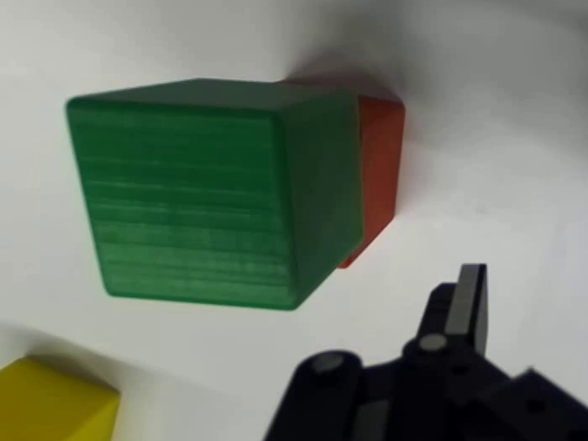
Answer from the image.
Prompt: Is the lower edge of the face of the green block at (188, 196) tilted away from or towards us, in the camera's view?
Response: away

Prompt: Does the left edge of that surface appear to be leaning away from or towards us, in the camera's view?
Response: away

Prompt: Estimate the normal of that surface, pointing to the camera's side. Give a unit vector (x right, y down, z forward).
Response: (-0.42, 0.35, -0.84)

